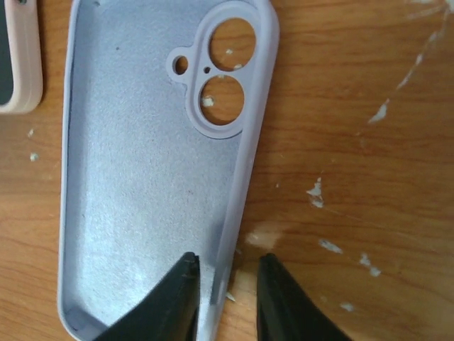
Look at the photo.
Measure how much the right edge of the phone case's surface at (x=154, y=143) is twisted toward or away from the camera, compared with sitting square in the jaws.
21 degrees toward
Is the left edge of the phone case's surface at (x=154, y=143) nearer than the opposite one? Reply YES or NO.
NO
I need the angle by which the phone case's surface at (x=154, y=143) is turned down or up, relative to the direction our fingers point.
19 degrees up
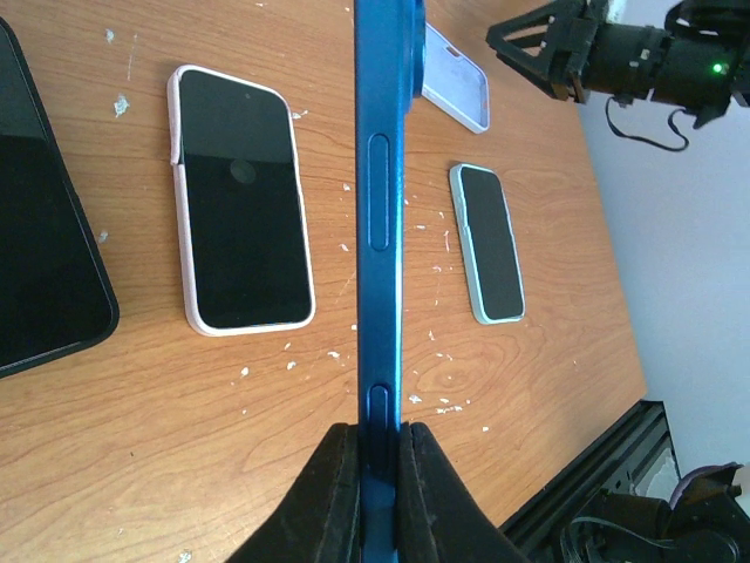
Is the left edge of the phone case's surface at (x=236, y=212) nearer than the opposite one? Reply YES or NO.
YES
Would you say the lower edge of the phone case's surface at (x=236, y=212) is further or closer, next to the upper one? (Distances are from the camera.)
closer
